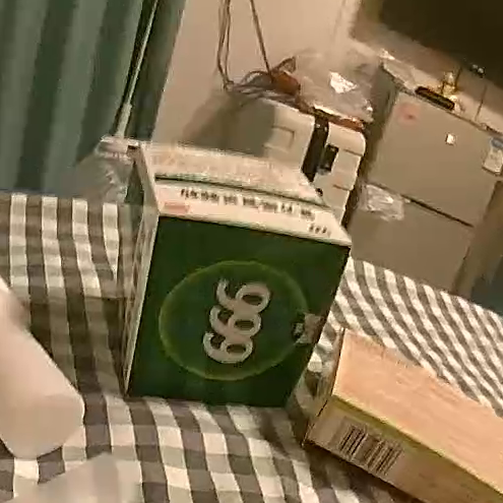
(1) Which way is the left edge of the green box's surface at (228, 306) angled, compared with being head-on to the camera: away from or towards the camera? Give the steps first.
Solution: Normal (right, down, forward): [0.22, 0.49, -0.85]
Result: Towards the camera.
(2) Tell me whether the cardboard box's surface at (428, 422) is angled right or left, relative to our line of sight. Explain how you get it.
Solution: Normal (right, down, forward): [0.35, -0.87, -0.35]
Result: Right.
